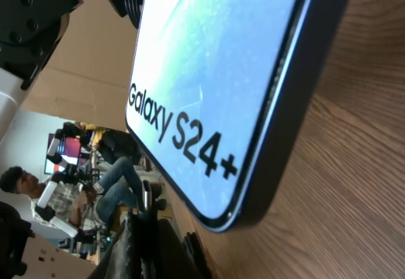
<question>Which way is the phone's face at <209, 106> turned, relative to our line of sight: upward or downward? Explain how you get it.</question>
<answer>Normal (right, down, forward): [-0.81, -0.11, -0.58]
Result: up</answer>
